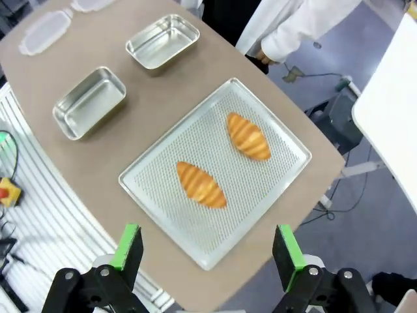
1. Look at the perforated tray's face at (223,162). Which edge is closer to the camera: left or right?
Left.
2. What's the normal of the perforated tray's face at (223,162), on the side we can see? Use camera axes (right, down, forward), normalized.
[0.11, -0.20, -0.97]
